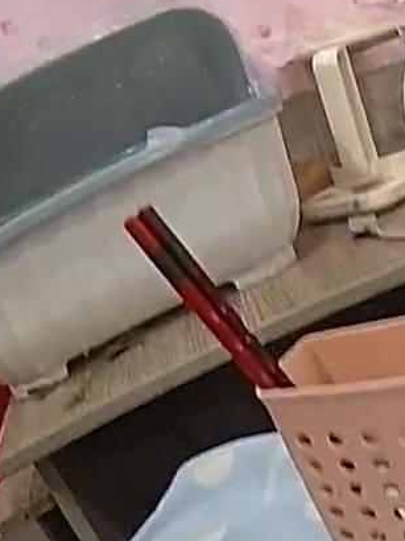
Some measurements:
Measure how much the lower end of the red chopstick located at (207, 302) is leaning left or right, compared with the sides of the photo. Right by 39°.
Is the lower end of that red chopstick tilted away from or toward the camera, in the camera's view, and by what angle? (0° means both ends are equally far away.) Away from the camera by 8°.
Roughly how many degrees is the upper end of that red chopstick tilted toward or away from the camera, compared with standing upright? Away from the camera by 7°.
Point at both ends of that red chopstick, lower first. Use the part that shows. (281, 394) and (134, 211)
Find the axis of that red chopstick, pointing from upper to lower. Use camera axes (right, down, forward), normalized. [0.63, 0.77, 0.10]
